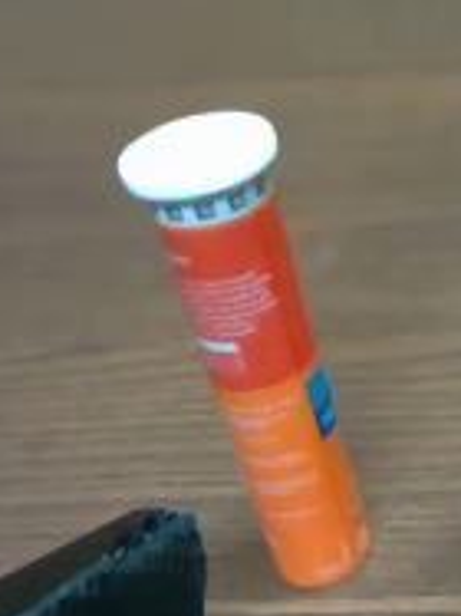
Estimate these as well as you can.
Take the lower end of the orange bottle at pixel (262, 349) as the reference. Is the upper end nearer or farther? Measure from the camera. nearer
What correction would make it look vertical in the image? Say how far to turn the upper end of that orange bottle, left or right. turn it right by 17°
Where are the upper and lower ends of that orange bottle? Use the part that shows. (190, 117) and (335, 581)
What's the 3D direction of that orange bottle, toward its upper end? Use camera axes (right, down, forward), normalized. x=-0.25, y=-0.79, z=-0.56
